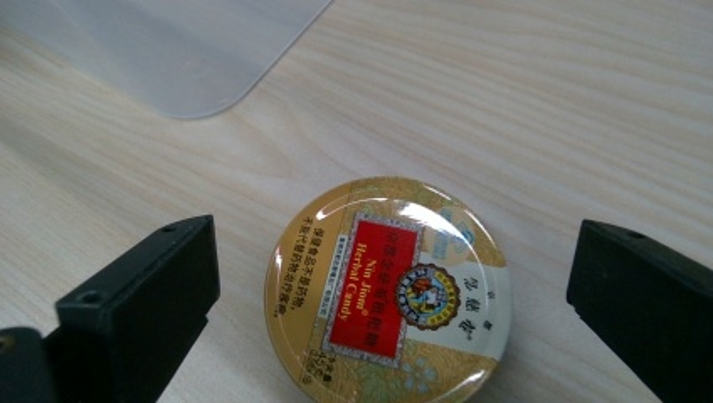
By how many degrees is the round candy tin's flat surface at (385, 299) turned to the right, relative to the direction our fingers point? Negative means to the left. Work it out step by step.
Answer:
Normal (right, down, forward): [-0.05, -0.39, -0.92]
Fingers: [-0.01, -0.31, 0.95]
Result: -4
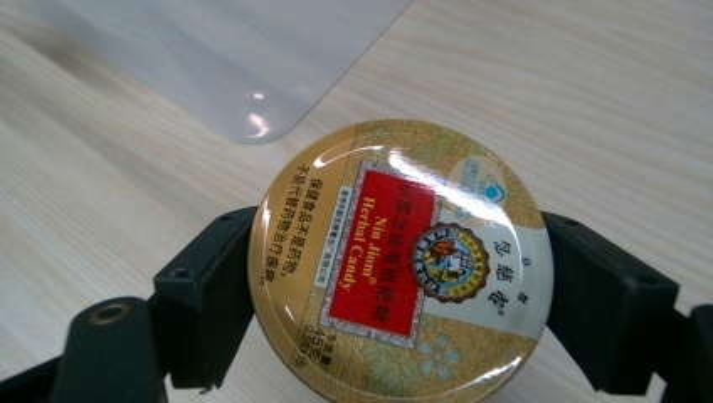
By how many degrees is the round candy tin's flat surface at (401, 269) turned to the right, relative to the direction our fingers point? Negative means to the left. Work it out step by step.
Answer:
Normal (right, down, forward): [0.01, -0.30, -0.95]
Fingers: [-0.01, -0.31, 0.95]
Result: 0
